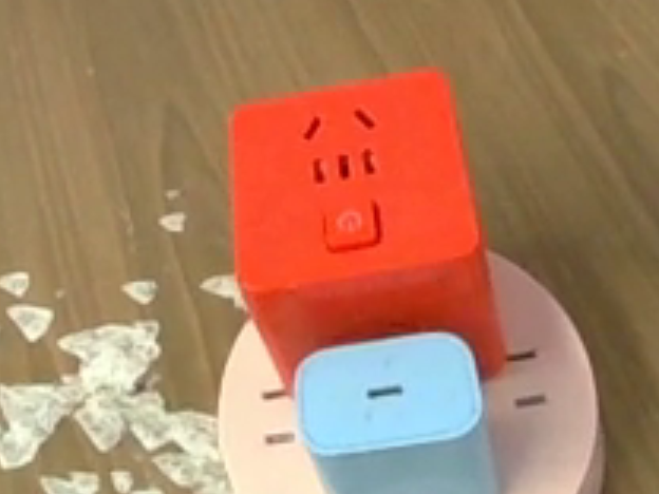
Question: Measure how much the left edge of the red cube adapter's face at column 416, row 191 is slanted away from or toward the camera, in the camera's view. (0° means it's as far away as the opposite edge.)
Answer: Away by 11 deg.

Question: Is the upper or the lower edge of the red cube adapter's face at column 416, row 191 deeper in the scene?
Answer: Upper.

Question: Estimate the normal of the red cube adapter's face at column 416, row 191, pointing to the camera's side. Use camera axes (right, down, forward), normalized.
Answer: (-0.21, -0.51, -0.83)

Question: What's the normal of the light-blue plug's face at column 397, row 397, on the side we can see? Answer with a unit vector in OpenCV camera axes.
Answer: (-0.19, -0.54, -0.82)

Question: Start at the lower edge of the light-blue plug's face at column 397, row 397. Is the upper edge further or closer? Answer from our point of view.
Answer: Further.

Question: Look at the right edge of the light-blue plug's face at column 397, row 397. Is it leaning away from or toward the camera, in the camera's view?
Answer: Toward.

